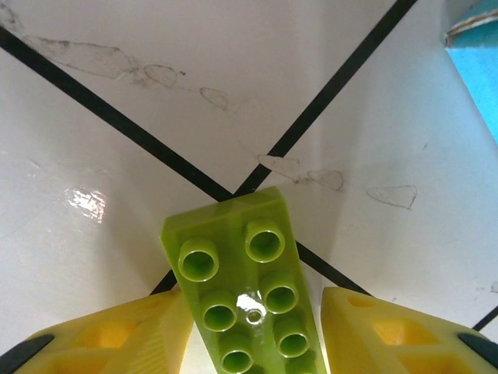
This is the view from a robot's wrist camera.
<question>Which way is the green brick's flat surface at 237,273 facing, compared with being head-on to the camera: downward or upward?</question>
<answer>Down.</answer>
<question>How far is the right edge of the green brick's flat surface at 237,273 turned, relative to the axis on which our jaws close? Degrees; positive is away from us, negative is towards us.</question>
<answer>5</answer>
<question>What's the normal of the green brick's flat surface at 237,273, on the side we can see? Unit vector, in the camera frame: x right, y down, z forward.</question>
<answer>(0.08, 0.32, -0.94)</answer>
